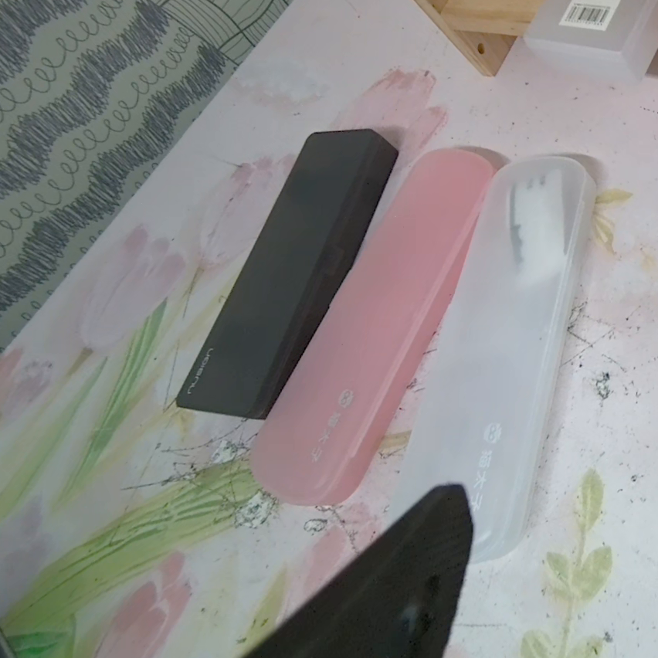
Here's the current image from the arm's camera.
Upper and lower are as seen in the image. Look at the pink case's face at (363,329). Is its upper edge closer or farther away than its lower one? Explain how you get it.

Normal (right, down, forward): (-0.71, -0.34, -0.62)
Result: Farther away

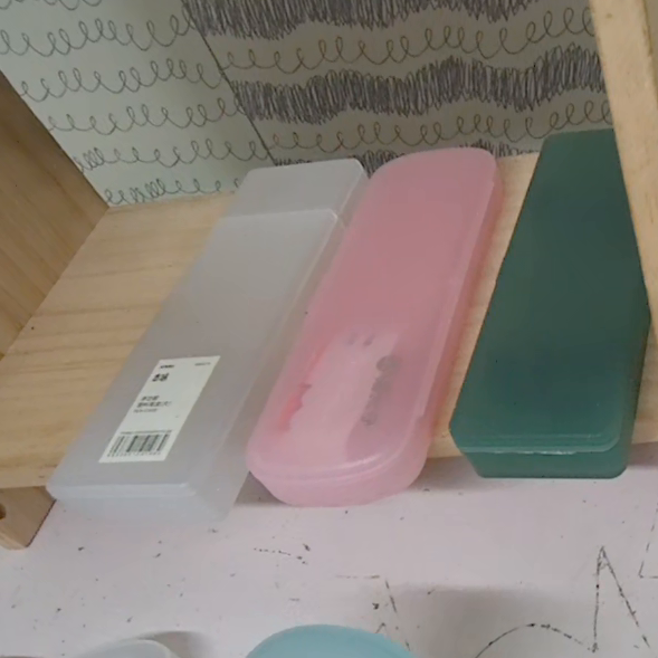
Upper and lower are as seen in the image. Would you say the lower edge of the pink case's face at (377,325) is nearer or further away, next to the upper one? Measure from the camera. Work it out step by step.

Normal (right, down, forward): (-0.41, -0.71, -0.57)
Result: Nearer

